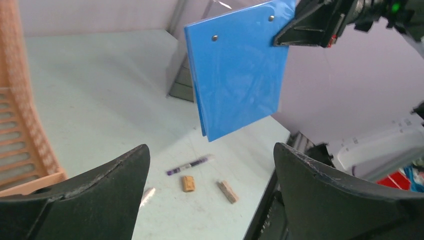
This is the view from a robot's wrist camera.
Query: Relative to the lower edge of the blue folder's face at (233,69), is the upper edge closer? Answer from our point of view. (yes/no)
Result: yes
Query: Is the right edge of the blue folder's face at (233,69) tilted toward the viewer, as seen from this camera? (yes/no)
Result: no
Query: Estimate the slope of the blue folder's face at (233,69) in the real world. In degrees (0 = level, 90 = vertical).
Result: 79 degrees
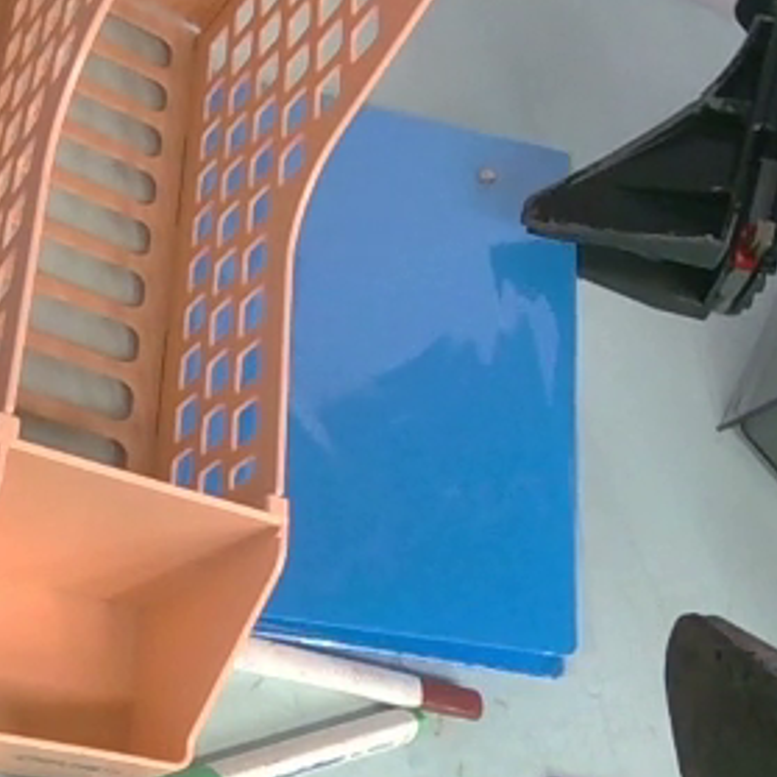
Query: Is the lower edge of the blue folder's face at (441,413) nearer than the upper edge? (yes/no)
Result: yes
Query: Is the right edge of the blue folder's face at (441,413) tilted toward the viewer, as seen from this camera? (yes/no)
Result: no
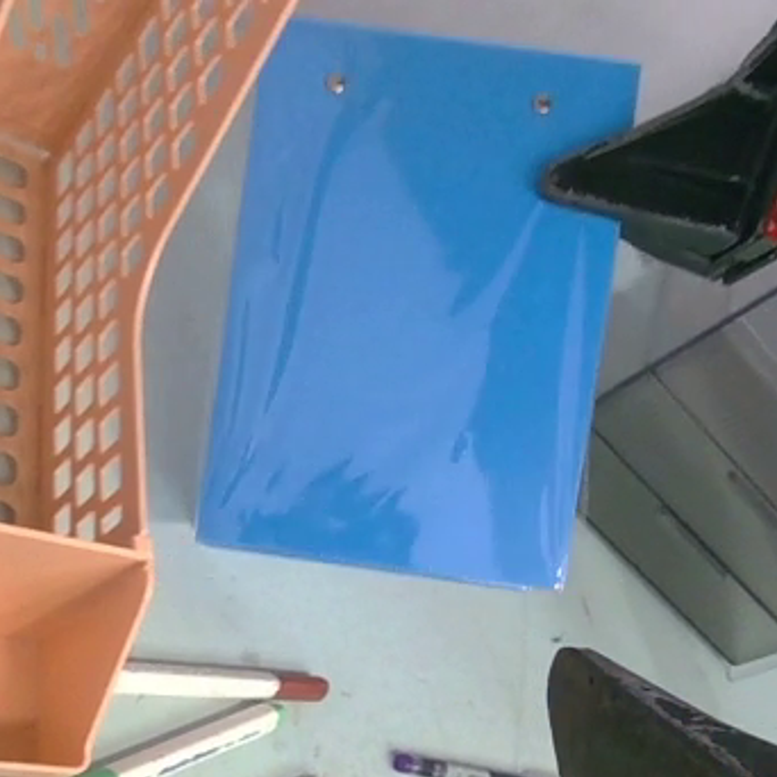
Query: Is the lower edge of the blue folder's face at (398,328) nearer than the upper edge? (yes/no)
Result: yes
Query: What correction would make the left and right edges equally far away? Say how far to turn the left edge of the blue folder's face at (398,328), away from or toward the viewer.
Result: turn it away from the viewer by 5 degrees
